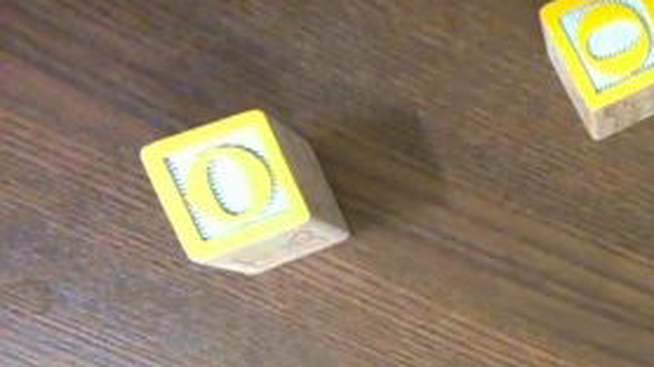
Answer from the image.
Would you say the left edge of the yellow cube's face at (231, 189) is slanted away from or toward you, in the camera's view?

away

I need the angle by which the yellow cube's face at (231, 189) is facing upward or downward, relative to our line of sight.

12 degrees up

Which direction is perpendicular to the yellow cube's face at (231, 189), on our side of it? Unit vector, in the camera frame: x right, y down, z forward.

[-0.31, -0.21, -0.93]

